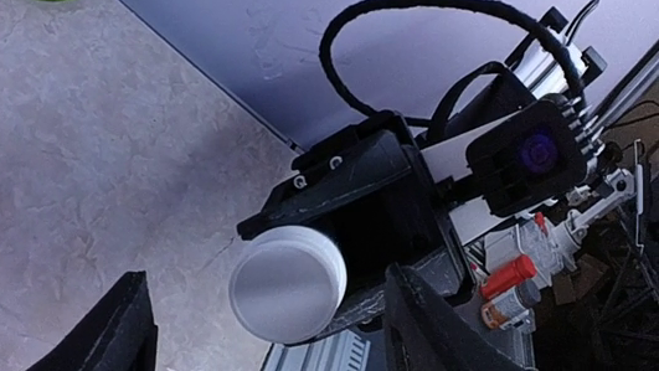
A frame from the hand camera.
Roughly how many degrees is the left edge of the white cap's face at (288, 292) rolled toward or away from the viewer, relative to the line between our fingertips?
6 degrees away

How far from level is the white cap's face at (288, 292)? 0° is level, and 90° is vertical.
55 degrees

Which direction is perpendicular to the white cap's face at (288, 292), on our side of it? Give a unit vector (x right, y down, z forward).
[0.03, -0.05, -1.00]

